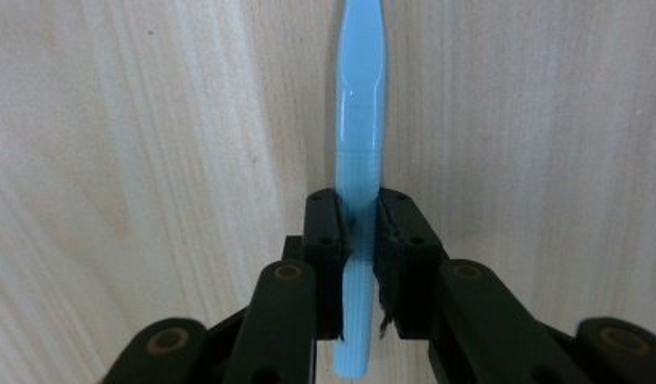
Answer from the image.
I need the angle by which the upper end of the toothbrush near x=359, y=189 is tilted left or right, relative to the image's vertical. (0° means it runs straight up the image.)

0°.

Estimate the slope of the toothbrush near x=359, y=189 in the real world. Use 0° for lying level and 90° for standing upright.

5°.

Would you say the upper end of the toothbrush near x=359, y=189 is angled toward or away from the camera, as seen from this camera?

Toward.

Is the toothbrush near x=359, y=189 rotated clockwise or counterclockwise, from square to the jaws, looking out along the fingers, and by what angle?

Counterclockwise by 2°.

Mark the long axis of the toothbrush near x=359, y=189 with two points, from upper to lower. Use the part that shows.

x=358, y=0 and x=360, y=377

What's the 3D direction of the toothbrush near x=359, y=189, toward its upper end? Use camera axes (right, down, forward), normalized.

[-0.03, -0.95, -0.30]

